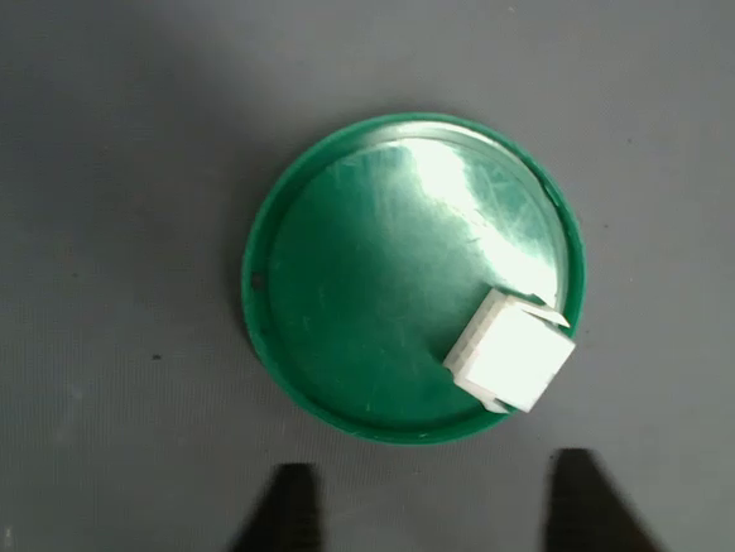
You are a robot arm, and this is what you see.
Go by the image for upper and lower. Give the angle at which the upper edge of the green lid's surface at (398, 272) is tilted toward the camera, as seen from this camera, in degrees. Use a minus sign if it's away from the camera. 13
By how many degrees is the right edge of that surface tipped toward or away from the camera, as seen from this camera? 5° away from the camera
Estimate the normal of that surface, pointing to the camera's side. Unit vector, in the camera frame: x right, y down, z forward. x=0.04, y=0.23, z=-0.97
